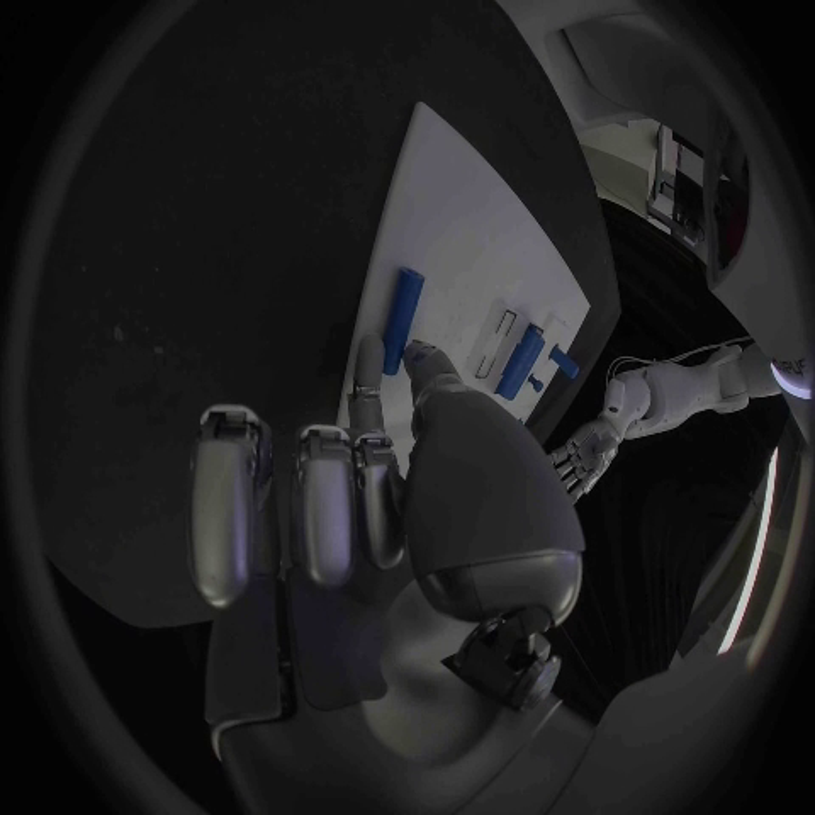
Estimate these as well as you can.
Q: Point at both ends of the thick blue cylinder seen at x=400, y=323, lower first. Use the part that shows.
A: x=387, y=374 and x=413, y=270
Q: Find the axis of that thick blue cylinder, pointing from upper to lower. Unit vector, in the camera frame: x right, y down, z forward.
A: [-0.30, 0.78, 0.55]
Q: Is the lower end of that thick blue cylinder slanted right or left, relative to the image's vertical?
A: left
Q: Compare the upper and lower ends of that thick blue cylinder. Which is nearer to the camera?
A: the upper end
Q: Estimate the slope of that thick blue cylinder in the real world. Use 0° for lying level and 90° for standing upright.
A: 0°
